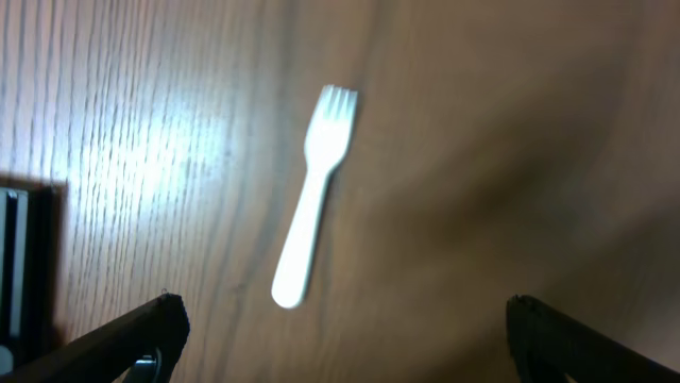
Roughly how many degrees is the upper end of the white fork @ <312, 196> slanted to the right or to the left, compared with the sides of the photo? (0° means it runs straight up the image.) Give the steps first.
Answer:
Ends: upper <340, 87>; lower <284, 307>
Result: To the right by 14°.
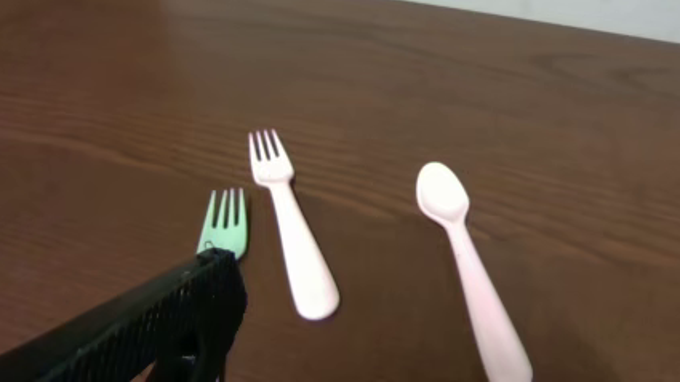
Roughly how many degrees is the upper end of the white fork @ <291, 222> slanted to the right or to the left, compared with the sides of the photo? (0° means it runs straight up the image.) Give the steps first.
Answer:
Ends: upper <260, 130>; lower <324, 318>
Result: To the left by 19°.
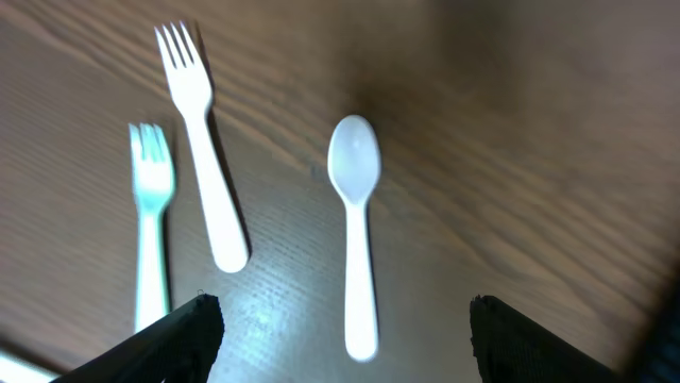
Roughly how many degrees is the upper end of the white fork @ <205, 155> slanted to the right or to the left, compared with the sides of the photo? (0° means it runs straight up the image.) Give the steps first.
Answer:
Ends: upper <171, 23>; lower <236, 271>
Result: To the left by 15°.
